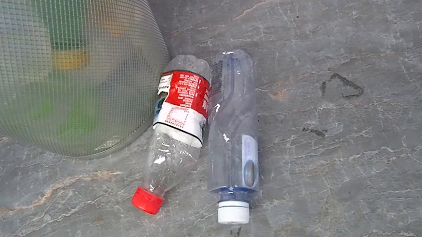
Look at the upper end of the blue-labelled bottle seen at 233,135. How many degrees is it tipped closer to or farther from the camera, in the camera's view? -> Farther from the camera by 17 degrees
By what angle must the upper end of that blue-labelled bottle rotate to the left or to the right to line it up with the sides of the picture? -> Turn it to the right by 1 degree
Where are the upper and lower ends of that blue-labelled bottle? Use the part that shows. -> 232,50 and 235,224
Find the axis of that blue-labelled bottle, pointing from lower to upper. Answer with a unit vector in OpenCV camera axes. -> (0.01, -0.95, 0.33)
